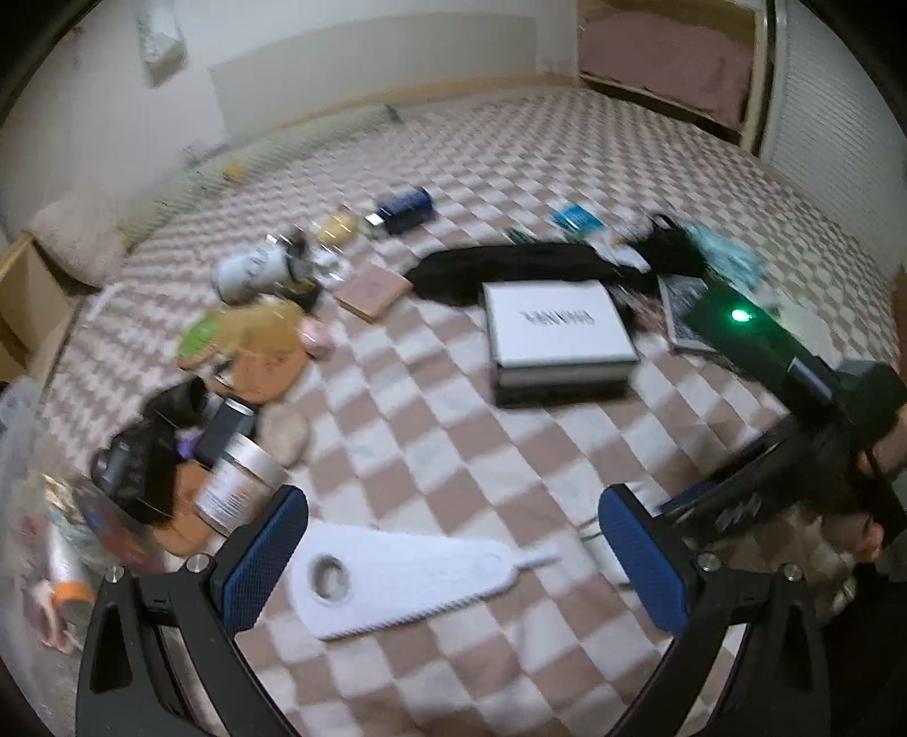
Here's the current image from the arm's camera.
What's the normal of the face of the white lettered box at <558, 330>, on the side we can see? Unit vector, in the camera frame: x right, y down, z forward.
x=-0.08, y=-0.61, z=-0.79
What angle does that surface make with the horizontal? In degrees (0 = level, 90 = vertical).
1 degree
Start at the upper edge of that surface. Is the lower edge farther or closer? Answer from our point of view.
closer
